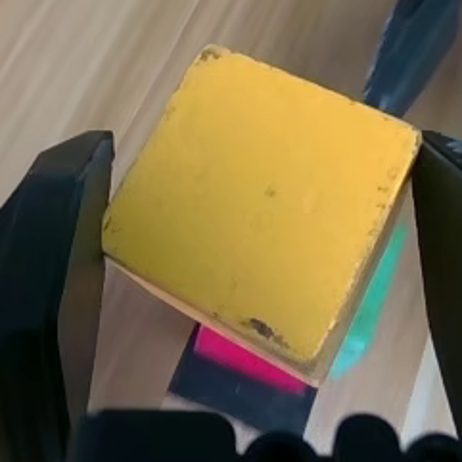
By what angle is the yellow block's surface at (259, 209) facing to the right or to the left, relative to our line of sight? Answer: 7° left
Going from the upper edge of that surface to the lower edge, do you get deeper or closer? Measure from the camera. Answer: closer
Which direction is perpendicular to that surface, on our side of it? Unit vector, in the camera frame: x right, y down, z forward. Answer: x=-0.15, y=-0.31, z=-0.94
